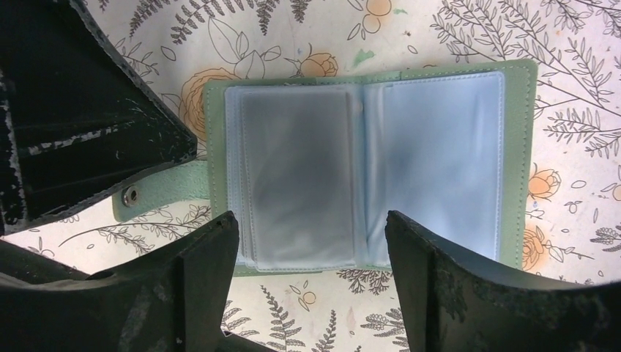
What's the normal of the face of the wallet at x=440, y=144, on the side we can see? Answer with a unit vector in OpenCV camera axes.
[-0.12, 0.10, -0.99]
